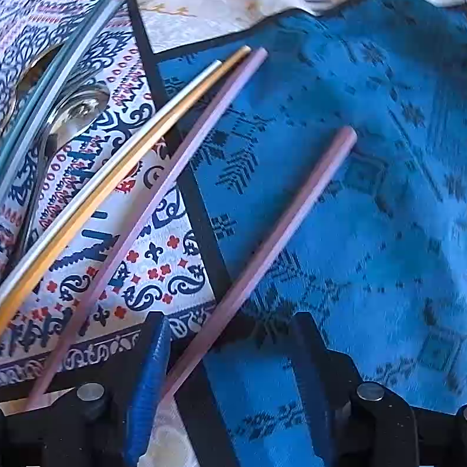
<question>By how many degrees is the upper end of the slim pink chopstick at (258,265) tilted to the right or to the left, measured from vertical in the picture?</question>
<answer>Right by 36 deg.</answer>
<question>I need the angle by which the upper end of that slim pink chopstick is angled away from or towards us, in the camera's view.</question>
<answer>Away by 8 deg.</answer>
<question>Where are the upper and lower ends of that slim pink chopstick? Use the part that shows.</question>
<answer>(353,128) and (159,398)</answer>
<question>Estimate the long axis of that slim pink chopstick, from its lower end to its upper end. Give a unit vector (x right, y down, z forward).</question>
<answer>[0.59, -0.80, 0.13]</answer>
